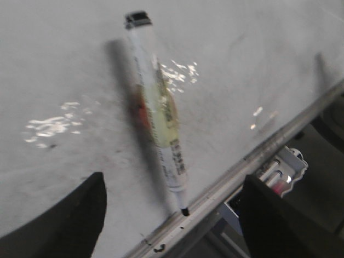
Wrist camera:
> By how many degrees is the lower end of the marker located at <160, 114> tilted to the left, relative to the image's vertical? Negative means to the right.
-14
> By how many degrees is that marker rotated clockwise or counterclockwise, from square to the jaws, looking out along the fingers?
counterclockwise by 15°
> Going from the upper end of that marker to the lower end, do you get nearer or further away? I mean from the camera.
further away
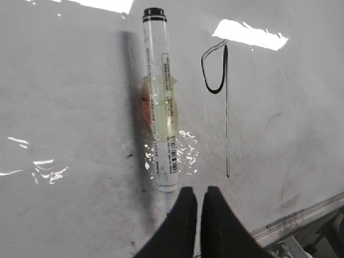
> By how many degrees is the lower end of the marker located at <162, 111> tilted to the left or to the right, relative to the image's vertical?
to the right by 5°
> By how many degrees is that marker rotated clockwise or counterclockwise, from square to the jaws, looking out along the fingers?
counterclockwise by 6°
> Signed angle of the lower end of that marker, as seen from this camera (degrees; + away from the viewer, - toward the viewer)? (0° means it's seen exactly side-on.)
2
